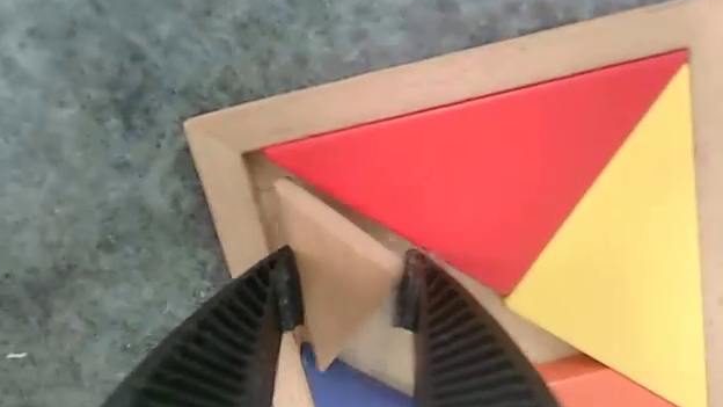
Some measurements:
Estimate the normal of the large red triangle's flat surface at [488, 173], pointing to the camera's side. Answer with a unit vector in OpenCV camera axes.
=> x=0.05, y=0.29, z=-0.96
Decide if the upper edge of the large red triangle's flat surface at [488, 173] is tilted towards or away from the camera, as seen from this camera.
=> towards the camera
